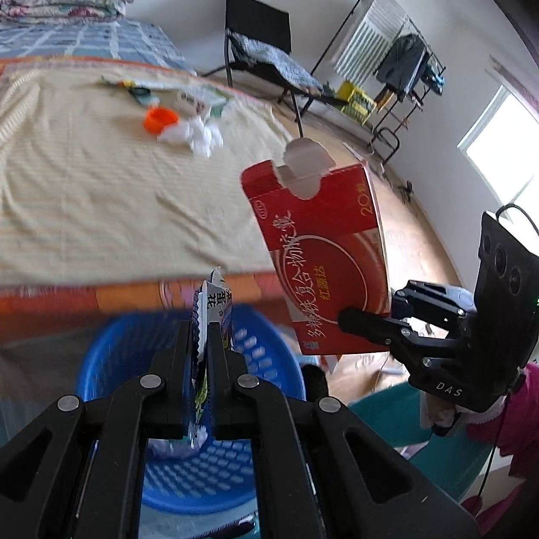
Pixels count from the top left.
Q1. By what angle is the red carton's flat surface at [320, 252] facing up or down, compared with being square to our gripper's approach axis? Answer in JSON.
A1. {"direction": "down", "degrees": 16}

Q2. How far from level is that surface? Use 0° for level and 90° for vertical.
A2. 80 degrees

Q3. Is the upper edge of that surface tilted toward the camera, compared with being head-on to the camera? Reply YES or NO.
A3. YES

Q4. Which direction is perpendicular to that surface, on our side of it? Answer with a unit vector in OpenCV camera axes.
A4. x=-0.28, y=0.47, z=-0.84

